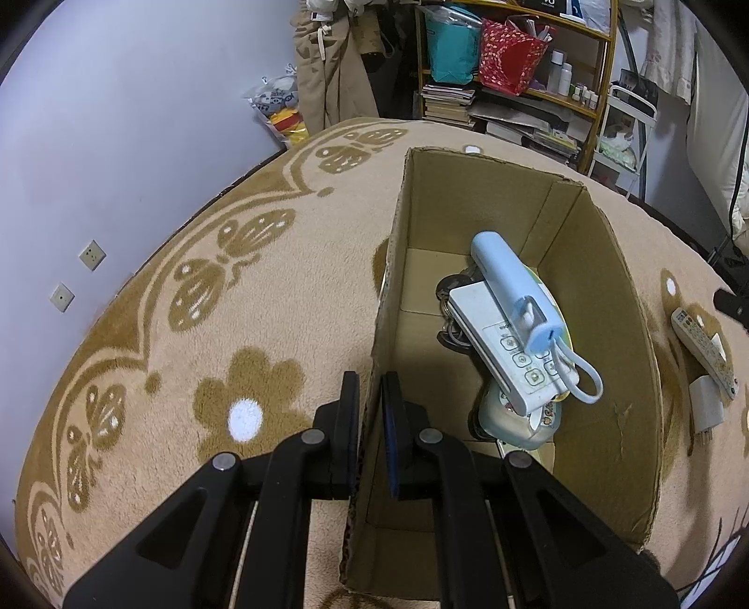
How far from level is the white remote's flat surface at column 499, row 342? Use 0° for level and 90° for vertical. 10°
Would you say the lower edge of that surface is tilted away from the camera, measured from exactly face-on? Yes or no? no
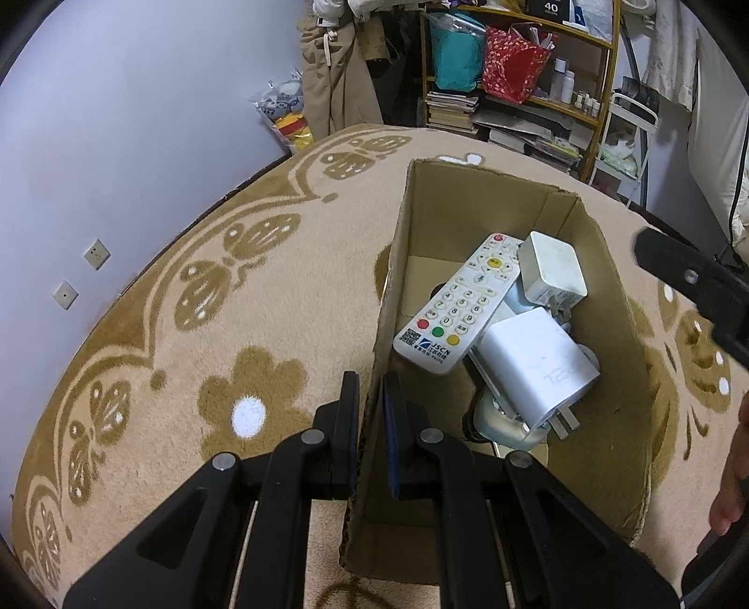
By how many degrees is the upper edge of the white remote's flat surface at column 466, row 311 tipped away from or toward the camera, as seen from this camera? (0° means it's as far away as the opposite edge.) away from the camera by 40°
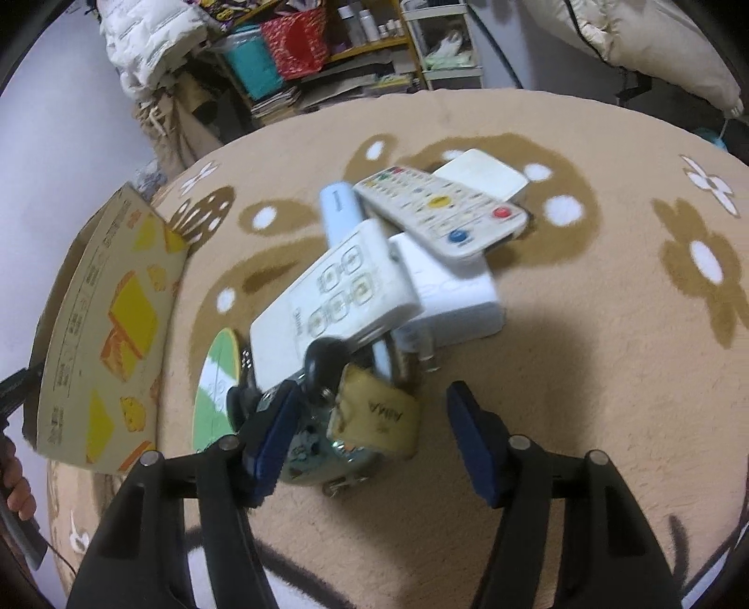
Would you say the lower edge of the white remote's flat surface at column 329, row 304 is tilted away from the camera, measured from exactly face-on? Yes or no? no
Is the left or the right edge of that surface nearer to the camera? the right edge
